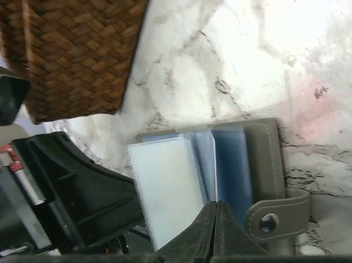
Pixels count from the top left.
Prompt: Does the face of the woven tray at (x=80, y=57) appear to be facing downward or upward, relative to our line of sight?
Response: down

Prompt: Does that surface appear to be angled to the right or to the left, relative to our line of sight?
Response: right

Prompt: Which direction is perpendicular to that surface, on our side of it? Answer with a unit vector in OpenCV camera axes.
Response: (0.43, 0.79, -0.44)

